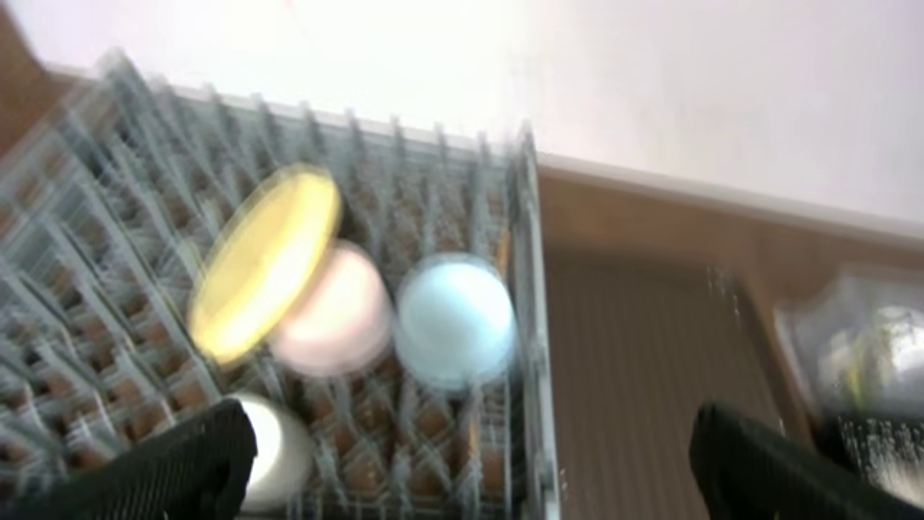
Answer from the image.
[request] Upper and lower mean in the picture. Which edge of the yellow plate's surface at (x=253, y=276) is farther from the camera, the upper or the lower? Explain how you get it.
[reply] Normal (right, down, forward): (-0.62, -0.51, -0.60)
Result: Upper
